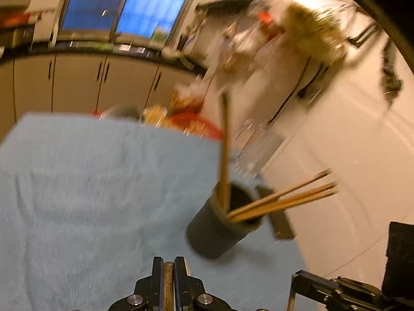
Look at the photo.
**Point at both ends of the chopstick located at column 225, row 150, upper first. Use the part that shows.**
column 225, row 90 and column 221, row 211

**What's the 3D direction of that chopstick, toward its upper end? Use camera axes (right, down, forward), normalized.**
x=0.00, y=-0.93, z=-0.36

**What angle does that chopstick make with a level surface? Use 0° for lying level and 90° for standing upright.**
60°.

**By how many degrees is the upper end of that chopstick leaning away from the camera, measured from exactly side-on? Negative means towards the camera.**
-21

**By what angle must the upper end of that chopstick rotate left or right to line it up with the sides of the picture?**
Turn it 2° left.

